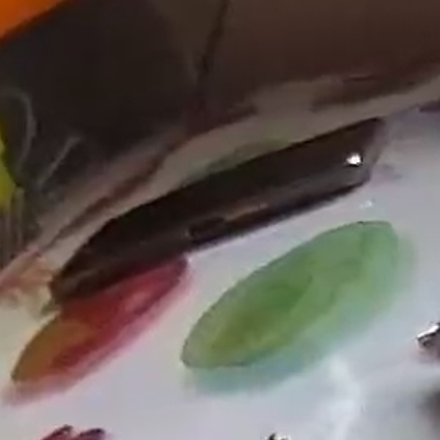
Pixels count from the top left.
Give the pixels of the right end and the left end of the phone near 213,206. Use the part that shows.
385,142 and 48,284
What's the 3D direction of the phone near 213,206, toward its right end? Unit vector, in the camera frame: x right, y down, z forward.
(0.88, -0.31, -0.36)
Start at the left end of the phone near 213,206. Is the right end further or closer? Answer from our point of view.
Closer.
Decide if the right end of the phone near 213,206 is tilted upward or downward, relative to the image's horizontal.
Upward.
